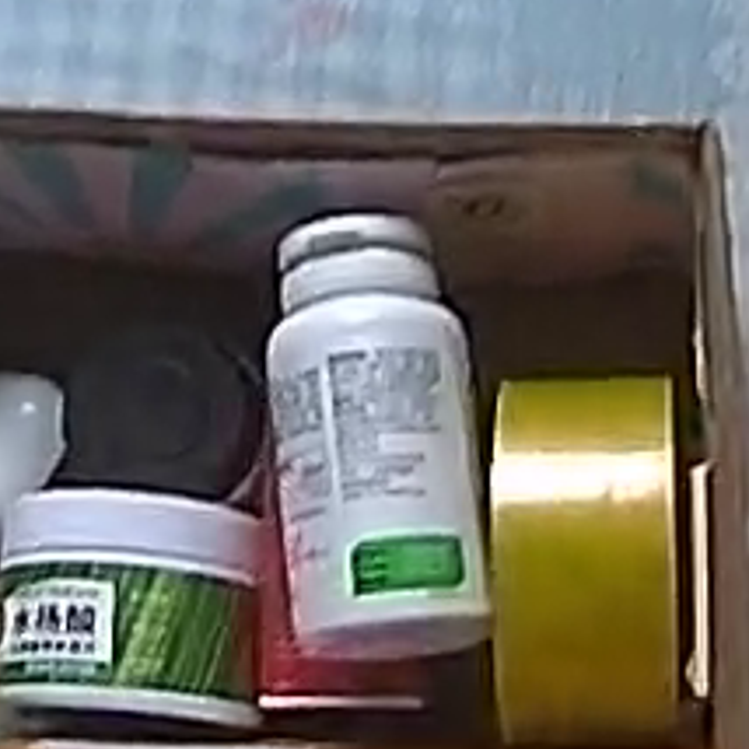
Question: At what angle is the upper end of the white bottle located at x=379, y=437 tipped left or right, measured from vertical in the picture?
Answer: 7° left

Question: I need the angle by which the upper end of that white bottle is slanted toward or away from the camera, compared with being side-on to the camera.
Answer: 19° away from the camera

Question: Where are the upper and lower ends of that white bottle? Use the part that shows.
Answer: x=352, y=214 and x=407, y=658

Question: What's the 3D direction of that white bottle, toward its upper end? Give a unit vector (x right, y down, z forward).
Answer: x=-0.10, y=-0.93, z=0.35

